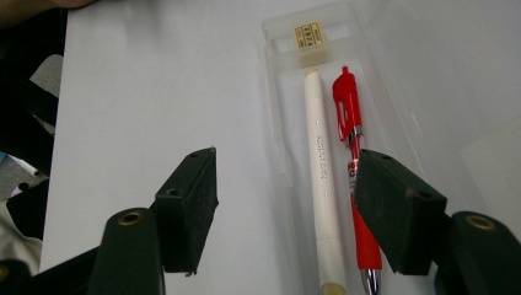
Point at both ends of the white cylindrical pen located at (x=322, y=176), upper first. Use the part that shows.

(x=310, y=69) and (x=334, y=294)

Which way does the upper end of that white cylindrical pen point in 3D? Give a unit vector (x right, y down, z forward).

(0.01, -0.89, 0.47)

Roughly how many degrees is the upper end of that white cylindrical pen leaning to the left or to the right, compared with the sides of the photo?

left by 6°

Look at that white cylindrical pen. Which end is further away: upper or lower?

upper

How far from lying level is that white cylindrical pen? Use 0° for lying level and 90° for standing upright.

1°

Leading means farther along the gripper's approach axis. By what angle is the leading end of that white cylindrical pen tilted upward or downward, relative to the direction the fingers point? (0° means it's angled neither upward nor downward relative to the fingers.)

up by 44°

